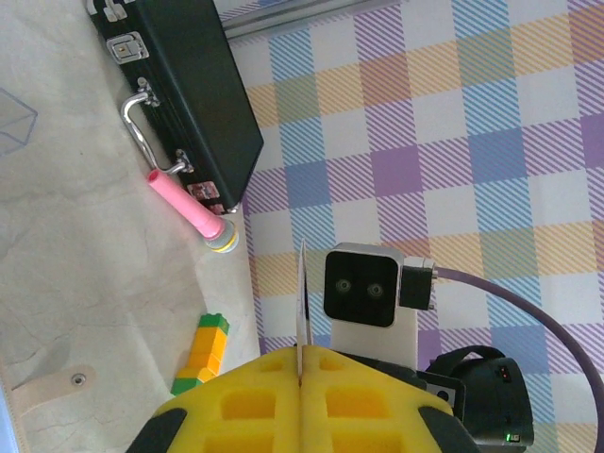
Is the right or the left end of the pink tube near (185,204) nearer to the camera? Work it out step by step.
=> Ends: right (219,234); left (150,173)
Axis, left to right (right, down, forward): x=0.42, y=0.53, z=0.74
Result: left
